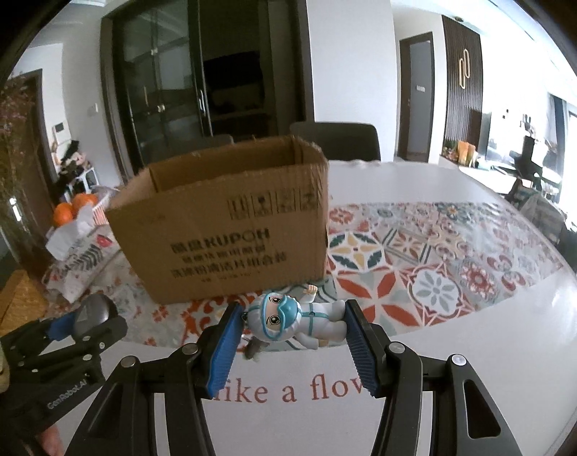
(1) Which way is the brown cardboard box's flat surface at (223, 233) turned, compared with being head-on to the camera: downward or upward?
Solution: Downward
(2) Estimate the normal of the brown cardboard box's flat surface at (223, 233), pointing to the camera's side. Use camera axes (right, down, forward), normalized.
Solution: (0.16, 0.56, -0.81)
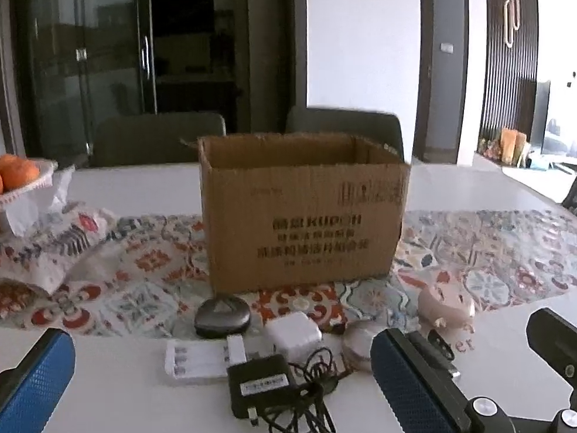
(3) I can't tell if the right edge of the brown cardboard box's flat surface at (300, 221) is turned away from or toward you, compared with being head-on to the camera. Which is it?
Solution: Away from me
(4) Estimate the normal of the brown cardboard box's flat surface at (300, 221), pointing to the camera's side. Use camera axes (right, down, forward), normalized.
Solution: (0.27, 0.45, -0.85)
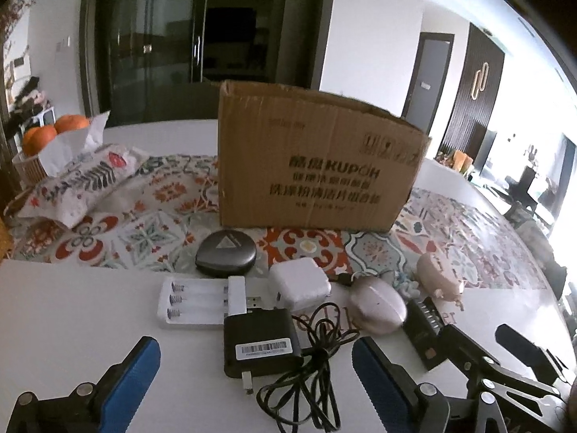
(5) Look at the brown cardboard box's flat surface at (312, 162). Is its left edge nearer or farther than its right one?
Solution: Nearer
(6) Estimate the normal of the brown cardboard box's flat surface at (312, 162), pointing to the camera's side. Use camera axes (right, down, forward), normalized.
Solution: (0.20, 0.62, -0.76)
